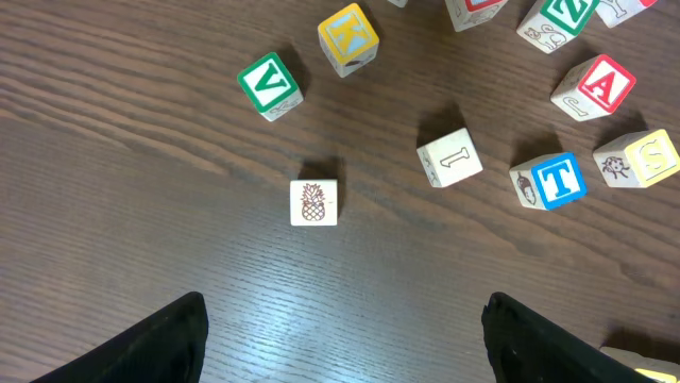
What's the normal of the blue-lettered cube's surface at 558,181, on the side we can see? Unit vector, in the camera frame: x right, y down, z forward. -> [-0.02, 0.03, -1.00]
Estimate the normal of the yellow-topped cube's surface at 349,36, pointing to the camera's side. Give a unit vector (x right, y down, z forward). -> [0.01, 0.05, -1.00]
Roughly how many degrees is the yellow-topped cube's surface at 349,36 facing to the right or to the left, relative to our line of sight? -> right by 2 deg
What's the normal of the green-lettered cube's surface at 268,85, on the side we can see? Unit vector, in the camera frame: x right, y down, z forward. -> [-0.02, 0.02, -1.00]
